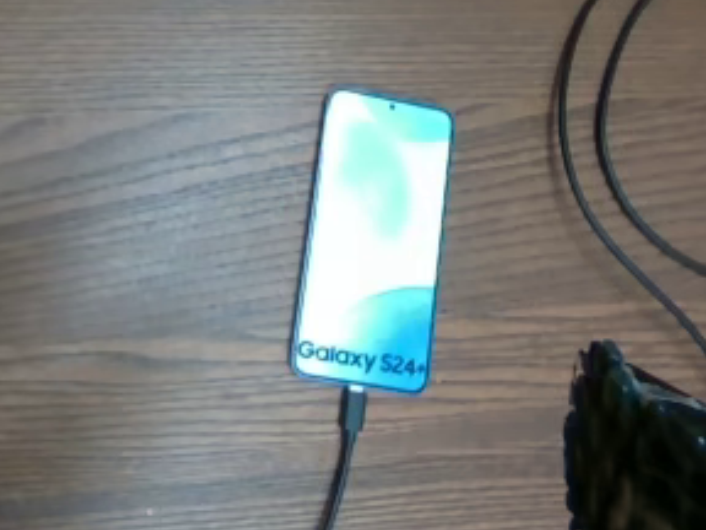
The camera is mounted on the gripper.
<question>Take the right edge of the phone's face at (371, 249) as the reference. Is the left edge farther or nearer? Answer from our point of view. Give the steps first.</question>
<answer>Normal (right, down, forward): [0.31, -0.03, -0.95]
Result: Nearer</answer>
